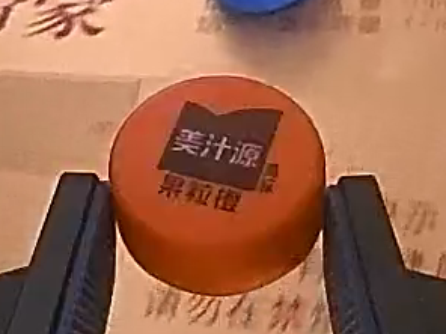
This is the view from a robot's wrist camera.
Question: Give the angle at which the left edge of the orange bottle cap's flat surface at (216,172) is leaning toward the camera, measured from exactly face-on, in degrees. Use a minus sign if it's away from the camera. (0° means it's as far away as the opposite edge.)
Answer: -5

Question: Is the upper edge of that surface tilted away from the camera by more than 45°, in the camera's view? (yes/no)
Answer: no

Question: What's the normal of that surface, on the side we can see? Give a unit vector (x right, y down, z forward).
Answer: [-0.07, -0.51, -0.86]

